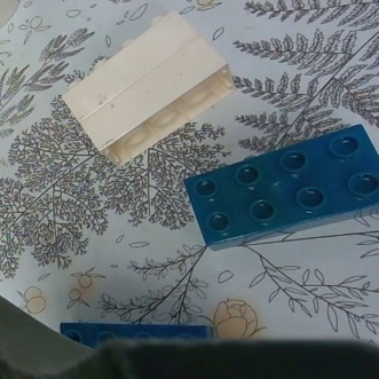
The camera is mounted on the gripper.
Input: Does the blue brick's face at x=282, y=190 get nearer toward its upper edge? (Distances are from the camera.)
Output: no
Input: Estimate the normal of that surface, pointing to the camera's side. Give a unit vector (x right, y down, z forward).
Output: (-0.19, -0.24, -0.95)
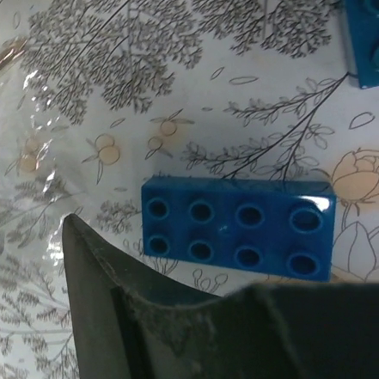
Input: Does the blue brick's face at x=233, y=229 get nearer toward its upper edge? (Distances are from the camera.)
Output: yes
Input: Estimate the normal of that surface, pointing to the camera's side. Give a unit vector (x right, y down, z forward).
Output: (-0.21, 0.24, -0.95)
